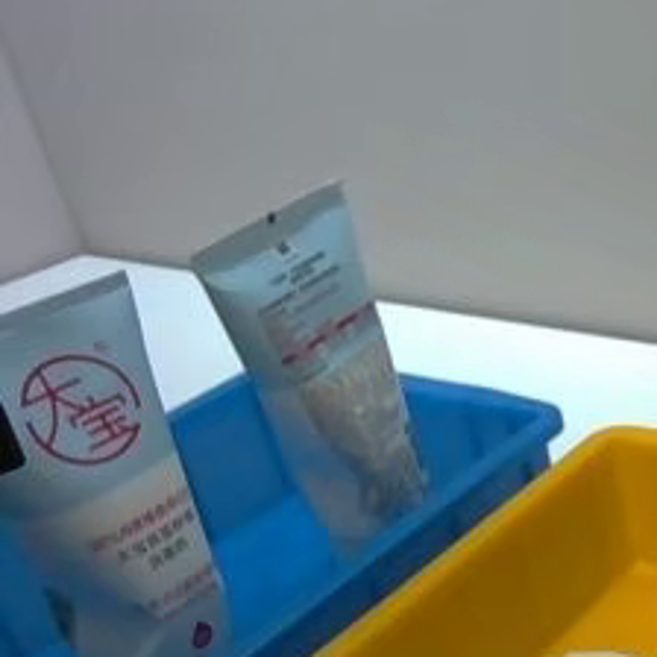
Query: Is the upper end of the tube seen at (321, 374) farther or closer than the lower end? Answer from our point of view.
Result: closer
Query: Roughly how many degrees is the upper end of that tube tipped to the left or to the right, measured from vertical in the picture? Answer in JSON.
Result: {"direction": "left", "degrees": 20}
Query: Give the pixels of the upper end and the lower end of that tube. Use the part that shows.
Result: (257, 196) and (382, 542)
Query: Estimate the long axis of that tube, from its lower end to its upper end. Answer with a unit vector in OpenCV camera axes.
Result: [-0.23, -0.78, -0.58]
